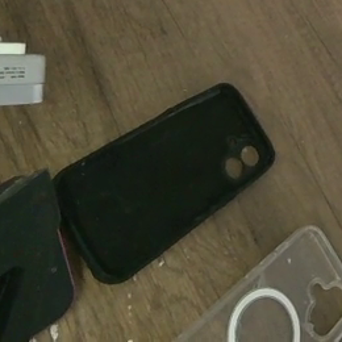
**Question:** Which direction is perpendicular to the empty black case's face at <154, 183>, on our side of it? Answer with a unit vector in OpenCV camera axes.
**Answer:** (0.39, -0.22, -0.89)

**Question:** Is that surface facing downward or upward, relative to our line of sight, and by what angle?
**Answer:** up by 13 degrees

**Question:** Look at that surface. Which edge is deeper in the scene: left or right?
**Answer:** right

